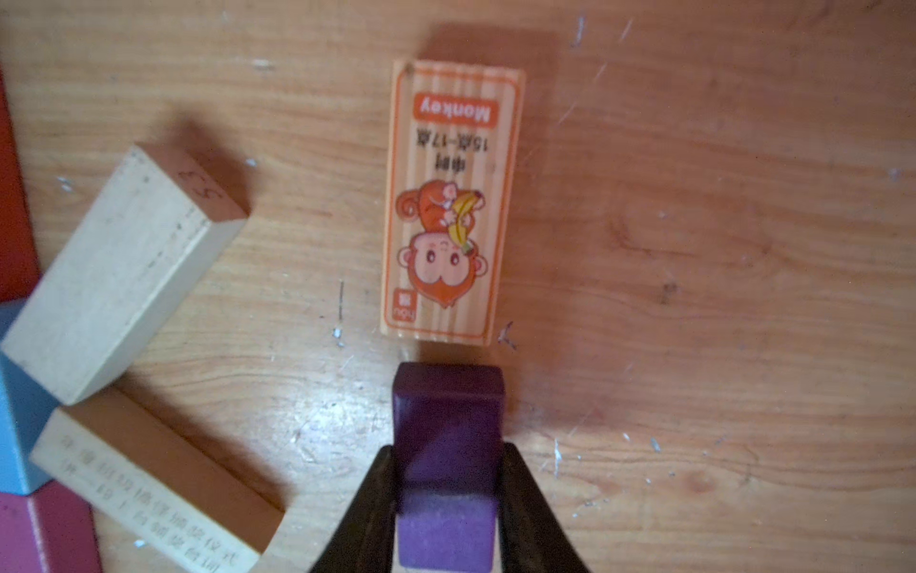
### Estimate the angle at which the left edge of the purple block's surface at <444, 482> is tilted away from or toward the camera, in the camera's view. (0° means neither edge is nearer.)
5 degrees away from the camera

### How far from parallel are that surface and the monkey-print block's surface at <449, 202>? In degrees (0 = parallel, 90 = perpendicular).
2 degrees

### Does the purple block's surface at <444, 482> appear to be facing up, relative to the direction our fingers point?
yes

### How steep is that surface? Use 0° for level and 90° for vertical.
2 degrees

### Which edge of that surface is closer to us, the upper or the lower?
the upper edge

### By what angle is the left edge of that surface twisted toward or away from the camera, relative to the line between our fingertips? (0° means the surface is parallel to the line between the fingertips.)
3 degrees away from the camera

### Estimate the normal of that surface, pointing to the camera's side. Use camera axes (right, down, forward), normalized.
[-0.03, 0.23, -0.97]

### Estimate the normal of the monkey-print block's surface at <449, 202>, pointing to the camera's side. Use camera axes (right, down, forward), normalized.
[-0.02, 0.26, -0.97]

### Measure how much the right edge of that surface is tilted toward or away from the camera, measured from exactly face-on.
3 degrees toward the camera

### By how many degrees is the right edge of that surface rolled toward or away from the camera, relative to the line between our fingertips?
2 degrees toward the camera

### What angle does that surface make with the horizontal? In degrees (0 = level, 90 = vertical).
1 degree

